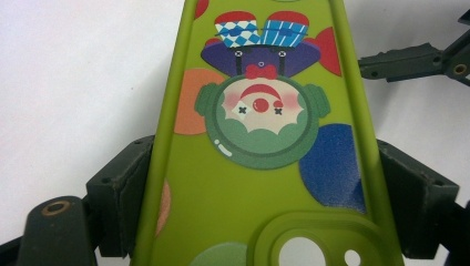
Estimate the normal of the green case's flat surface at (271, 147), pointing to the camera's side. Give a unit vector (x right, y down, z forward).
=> [-0.05, -0.45, -0.89]
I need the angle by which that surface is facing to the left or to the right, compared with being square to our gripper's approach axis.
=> 4° to the left
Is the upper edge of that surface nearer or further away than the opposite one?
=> further away
